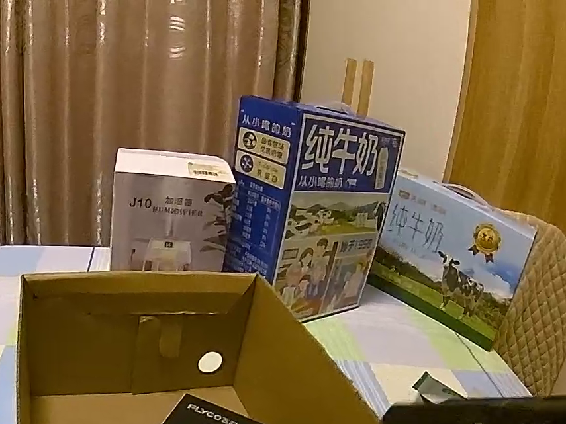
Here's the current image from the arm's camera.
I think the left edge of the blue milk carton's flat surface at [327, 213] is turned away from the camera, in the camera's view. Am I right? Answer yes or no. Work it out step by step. Normal (right, down, forward): (0.71, 0.32, -0.63)
Result: No.
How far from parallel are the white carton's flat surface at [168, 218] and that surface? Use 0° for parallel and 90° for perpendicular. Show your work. Normal (right, down, forward): (0.25, 0.31, -0.92)
Other normal: (0.71, 0.32, -0.63)
Result: 31°.
